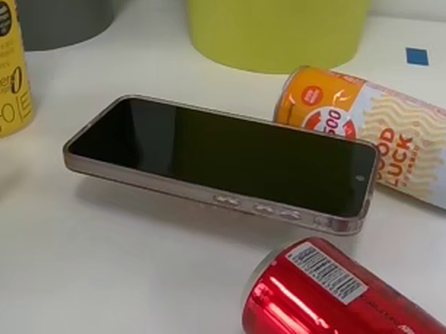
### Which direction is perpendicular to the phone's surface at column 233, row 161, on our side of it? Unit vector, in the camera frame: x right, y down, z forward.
x=0.03, y=-0.84, z=-0.55

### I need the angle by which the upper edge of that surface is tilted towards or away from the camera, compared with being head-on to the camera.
away from the camera by 57 deg

